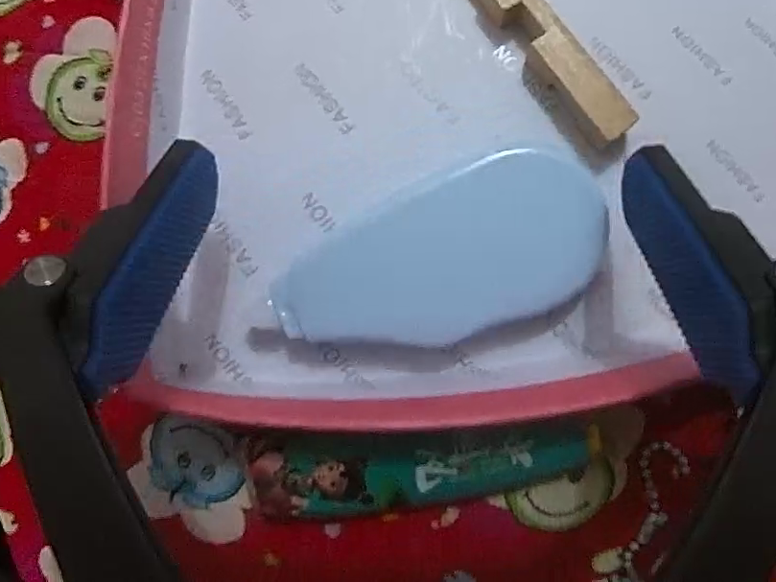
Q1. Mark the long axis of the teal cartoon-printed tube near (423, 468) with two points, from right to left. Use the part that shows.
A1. (600, 446) and (244, 462)

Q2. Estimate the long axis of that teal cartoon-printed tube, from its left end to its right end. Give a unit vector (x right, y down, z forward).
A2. x=1.00, y=-0.03, z=-0.05

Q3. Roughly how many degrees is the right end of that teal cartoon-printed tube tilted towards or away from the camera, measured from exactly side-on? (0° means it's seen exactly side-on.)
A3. 0 deg

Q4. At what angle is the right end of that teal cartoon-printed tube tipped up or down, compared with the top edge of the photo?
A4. 3 deg up

